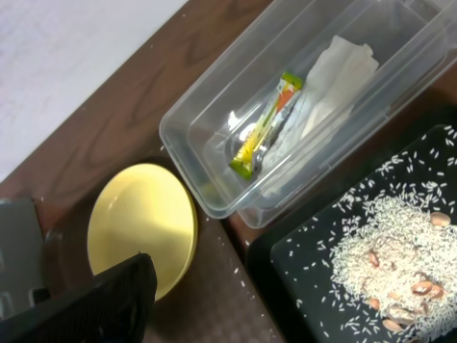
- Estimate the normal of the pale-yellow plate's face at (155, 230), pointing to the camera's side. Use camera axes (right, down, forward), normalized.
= (-0.55, -0.14, -0.82)
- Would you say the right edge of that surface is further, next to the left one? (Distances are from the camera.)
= No.
